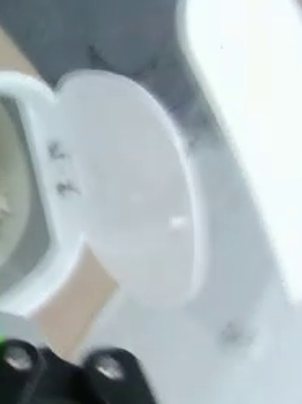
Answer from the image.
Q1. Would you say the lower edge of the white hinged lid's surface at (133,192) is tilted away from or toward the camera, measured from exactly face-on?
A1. away

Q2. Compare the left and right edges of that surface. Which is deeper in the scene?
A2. left

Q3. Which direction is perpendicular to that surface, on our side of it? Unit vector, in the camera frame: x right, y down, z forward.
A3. x=-0.81, y=0.34, z=-0.48

